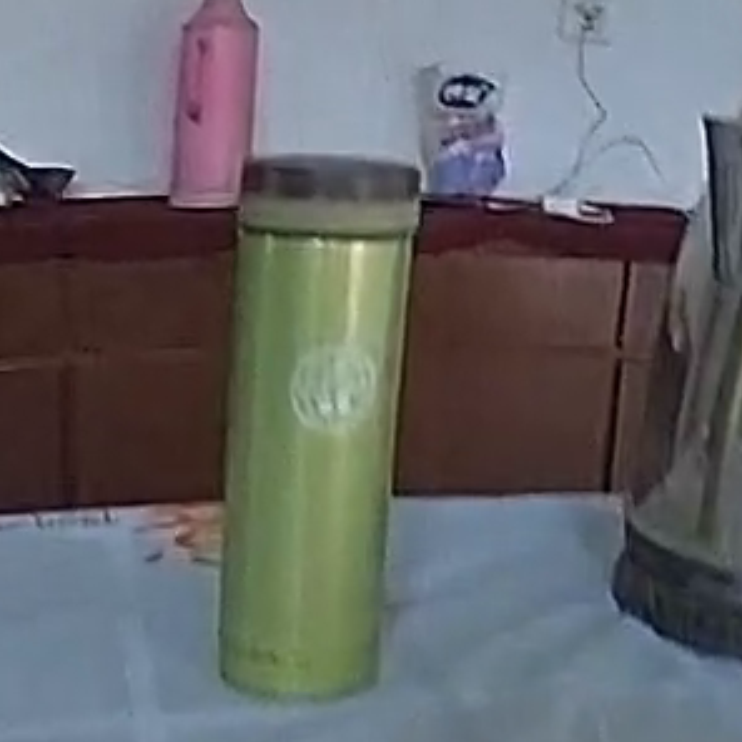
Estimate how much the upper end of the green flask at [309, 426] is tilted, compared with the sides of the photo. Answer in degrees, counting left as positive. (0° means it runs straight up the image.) -6
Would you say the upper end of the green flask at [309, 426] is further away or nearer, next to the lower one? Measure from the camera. Nearer
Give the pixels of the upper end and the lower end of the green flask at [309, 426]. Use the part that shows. [341, 154] and [287, 701]
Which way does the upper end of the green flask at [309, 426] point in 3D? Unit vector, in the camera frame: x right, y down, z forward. [0.10, -0.98, -0.18]
